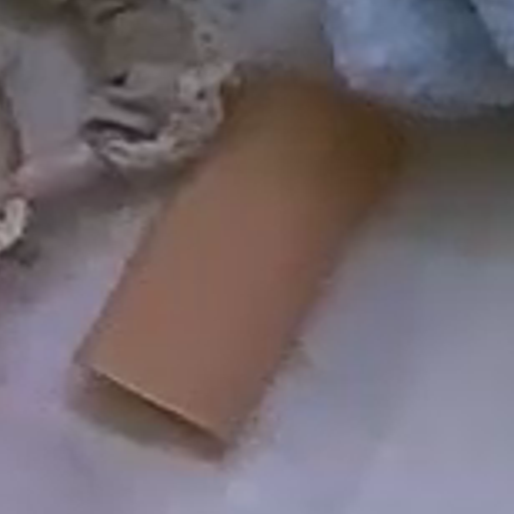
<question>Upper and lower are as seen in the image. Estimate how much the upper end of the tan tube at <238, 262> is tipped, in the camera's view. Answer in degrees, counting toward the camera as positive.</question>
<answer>-19</answer>
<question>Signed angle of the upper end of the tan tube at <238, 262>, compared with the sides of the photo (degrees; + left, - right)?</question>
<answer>-28</answer>
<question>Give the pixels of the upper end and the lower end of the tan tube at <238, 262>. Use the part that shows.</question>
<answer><333, 82> and <142, 439></answer>
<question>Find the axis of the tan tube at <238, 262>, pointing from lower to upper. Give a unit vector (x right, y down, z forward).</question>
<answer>x=0.42, y=-0.84, z=0.33</answer>
